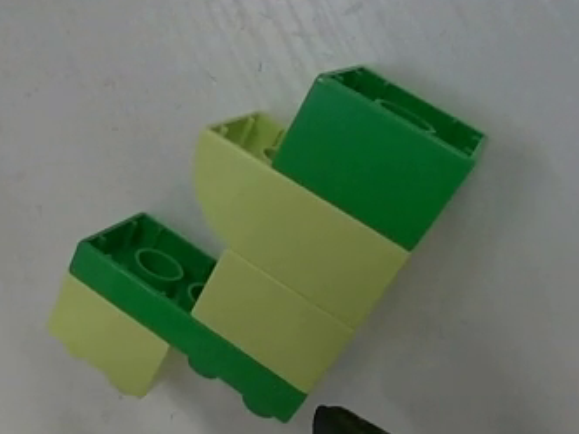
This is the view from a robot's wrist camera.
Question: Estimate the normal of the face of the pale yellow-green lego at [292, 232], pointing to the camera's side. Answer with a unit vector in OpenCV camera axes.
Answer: (-0.30, 0.22, -0.93)

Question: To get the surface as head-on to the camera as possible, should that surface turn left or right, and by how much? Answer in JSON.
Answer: {"turn": "right", "degrees": 18}

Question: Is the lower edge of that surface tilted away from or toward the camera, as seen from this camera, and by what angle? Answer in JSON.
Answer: {"direction": "away", "degrees": 14}

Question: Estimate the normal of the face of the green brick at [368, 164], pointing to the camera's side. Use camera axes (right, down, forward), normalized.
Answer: (-0.28, 0.23, -0.93)

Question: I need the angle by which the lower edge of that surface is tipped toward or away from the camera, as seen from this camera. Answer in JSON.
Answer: {"direction": "away", "degrees": 10}

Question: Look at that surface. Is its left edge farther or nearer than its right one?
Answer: Farther

